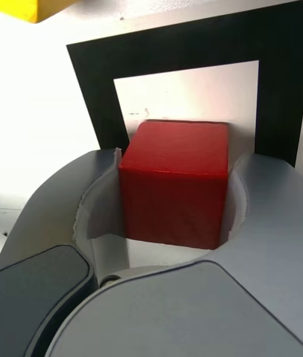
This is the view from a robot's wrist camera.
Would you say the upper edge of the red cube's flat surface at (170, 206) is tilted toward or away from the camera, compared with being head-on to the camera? toward
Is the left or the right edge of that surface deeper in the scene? left
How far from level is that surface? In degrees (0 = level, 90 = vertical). 9 deg
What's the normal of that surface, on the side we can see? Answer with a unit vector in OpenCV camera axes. [-0.17, 0.53, -0.83]
